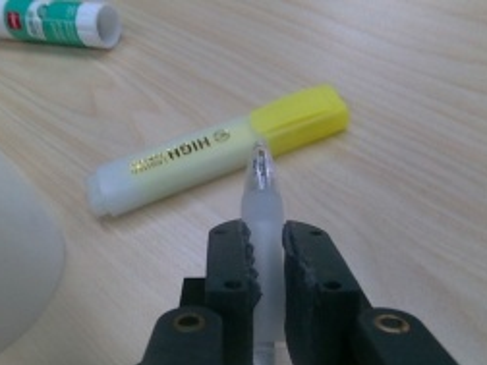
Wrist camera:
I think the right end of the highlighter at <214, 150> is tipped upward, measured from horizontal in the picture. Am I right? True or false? True
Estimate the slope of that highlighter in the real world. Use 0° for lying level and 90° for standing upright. 0°
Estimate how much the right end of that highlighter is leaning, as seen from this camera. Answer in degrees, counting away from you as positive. 6
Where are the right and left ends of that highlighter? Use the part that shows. <343, 99> and <87, 201>
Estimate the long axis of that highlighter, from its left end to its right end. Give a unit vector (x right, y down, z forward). [0.92, -0.37, 0.14]
